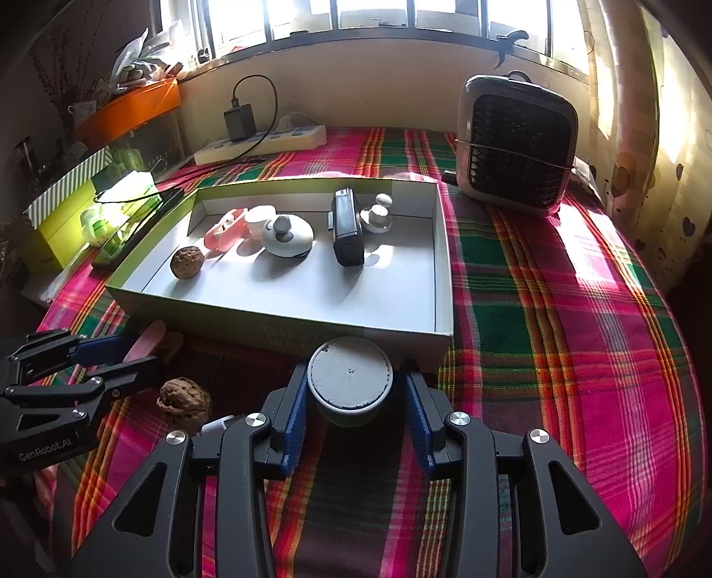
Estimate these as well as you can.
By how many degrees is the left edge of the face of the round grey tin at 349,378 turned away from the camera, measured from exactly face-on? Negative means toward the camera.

-1

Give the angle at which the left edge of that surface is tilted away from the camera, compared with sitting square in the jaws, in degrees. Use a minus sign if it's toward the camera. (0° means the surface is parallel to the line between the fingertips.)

-2

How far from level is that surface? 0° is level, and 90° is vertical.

6°.

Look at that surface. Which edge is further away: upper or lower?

Upper.

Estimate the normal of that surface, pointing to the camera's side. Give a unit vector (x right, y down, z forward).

x=0.04, y=-0.70, z=-0.71

